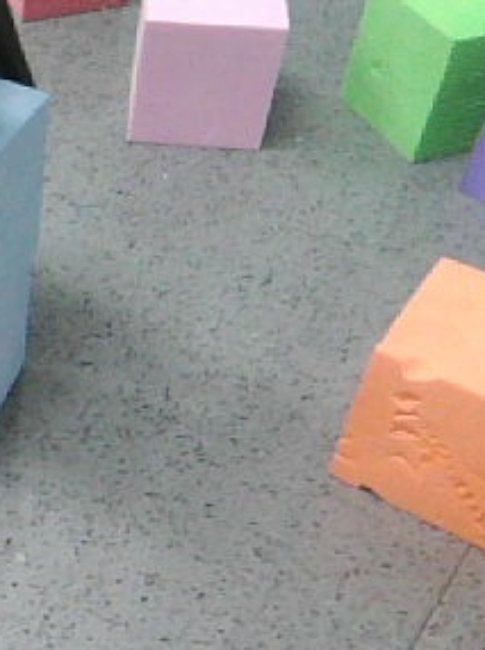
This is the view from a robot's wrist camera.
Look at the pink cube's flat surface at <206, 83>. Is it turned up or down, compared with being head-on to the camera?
Down.
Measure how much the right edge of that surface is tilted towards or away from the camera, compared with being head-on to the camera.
Away from the camera by 2°.
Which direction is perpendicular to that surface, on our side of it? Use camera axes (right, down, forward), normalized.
(0.04, 0.66, -0.75)
